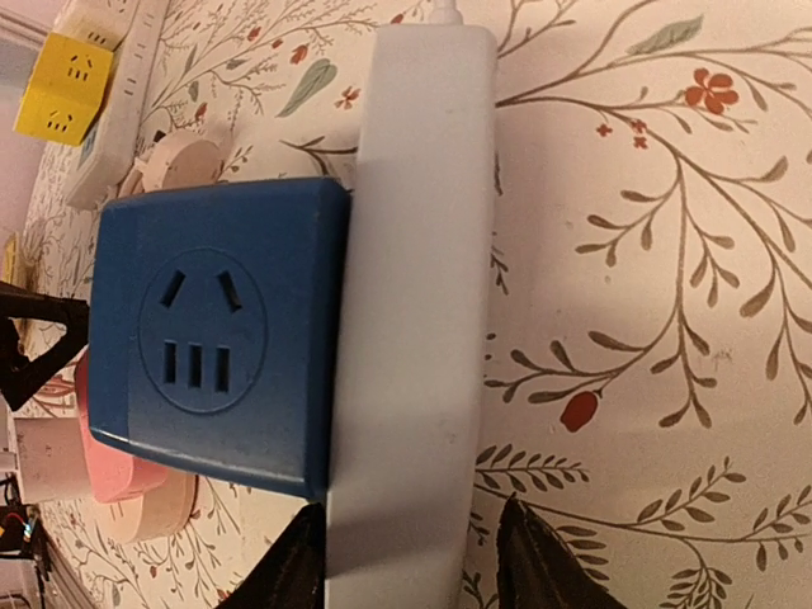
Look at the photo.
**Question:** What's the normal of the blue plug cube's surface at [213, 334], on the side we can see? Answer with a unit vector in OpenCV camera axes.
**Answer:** x=-0.14, y=-0.08, z=-0.99

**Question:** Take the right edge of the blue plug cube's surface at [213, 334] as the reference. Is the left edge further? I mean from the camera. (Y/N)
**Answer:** Y

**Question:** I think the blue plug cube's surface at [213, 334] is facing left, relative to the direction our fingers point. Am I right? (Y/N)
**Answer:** Y

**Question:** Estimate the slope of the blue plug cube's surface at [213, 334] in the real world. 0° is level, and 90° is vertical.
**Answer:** 22 degrees.

